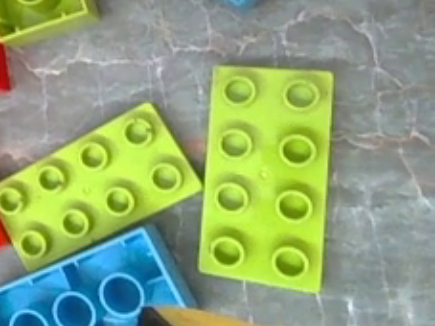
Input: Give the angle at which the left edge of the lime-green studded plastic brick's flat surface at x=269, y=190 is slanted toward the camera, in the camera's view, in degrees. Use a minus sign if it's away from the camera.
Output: -1
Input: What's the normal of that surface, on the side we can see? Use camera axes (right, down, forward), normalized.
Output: (-0.08, -0.01, -1.00)
